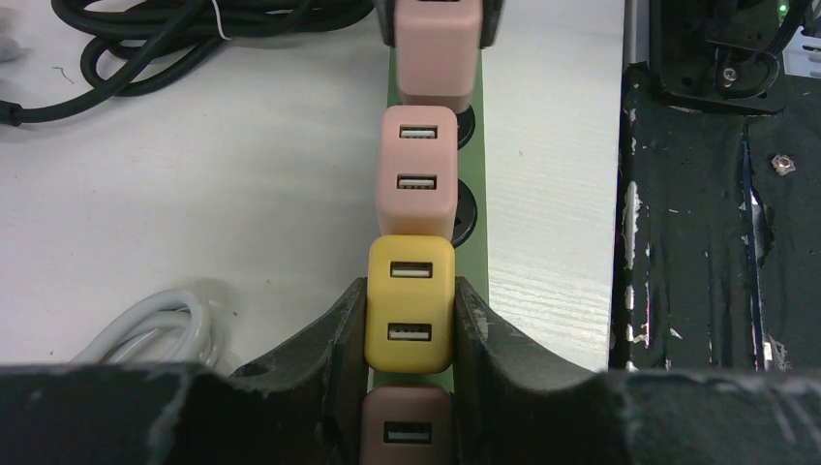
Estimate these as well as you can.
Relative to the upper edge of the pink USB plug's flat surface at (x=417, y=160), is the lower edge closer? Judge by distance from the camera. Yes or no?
yes
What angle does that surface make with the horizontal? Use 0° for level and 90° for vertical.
1°
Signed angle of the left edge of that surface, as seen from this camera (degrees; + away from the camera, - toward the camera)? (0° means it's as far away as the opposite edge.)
-1
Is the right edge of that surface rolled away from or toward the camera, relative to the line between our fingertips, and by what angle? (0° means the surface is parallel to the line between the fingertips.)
1° away from the camera
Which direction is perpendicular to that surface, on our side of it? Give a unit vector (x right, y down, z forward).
(0.00, -0.32, -0.95)
